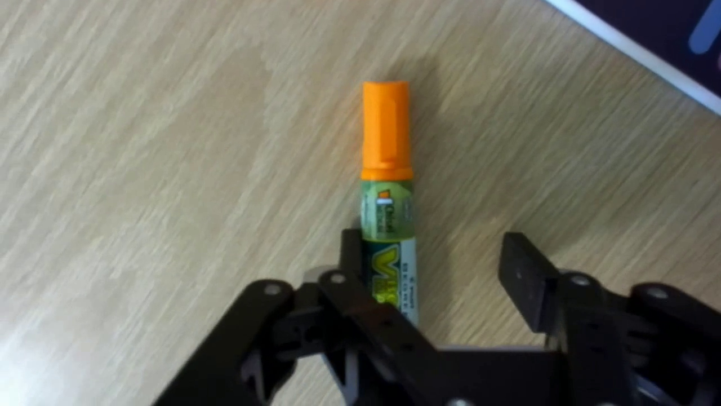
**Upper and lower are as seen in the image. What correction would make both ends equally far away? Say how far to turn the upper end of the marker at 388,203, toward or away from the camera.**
turn it away from the camera by 6°

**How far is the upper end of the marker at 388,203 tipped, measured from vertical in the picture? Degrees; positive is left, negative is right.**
2

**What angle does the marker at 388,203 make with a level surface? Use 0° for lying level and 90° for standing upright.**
4°

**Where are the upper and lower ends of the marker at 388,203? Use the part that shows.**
383,81 and 393,325

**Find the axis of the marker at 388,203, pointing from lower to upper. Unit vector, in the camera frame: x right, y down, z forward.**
x=-0.05, y=-0.99, z=-0.10

